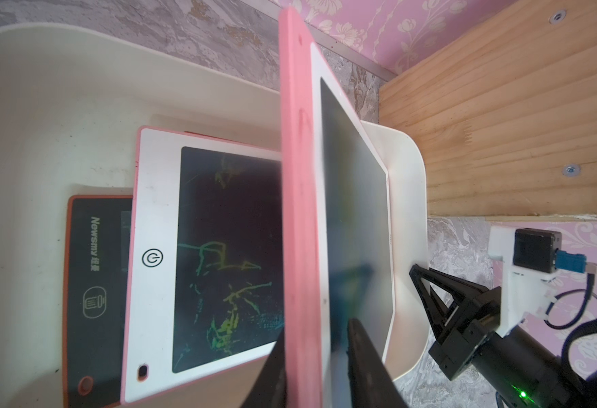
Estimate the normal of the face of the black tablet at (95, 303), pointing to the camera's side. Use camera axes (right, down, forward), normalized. [0.39, -0.06, -0.92]
